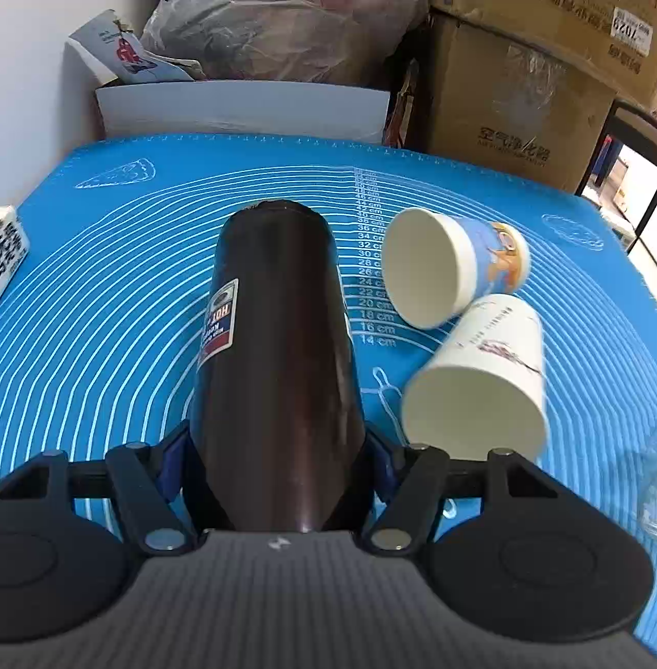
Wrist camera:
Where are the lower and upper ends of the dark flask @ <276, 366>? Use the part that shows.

<277, 532> and <275, 199>

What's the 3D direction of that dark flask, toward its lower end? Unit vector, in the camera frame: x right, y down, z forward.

x=0.09, y=0.77, z=-0.63

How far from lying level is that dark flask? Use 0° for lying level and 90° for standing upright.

2 deg.

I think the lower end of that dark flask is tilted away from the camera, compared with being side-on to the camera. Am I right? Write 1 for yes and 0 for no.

0

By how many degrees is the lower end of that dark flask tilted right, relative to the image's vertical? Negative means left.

0

